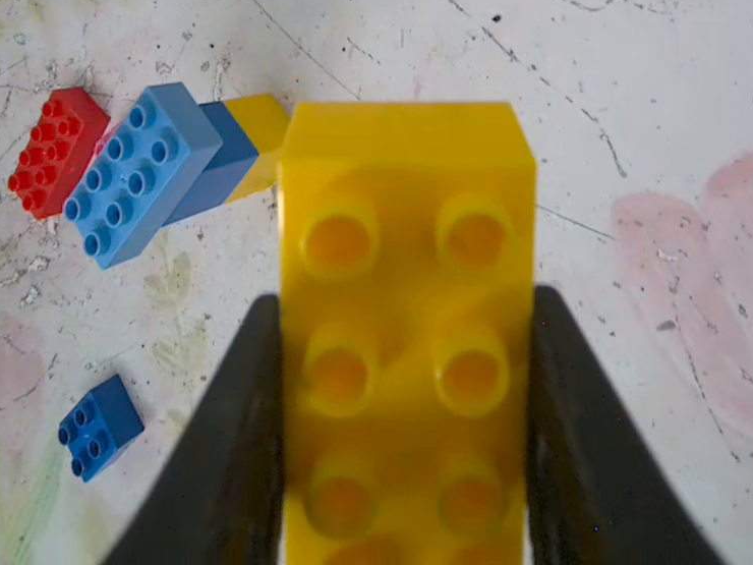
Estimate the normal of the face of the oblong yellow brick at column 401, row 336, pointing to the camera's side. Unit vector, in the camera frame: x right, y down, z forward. (0.01, 0.45, -0.89)
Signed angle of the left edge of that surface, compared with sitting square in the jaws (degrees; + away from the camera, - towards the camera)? -2
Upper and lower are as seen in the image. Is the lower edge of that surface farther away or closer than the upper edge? Farther away.
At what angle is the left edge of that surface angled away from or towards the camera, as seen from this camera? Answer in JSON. {"direction": "towards", "degrees": 3}
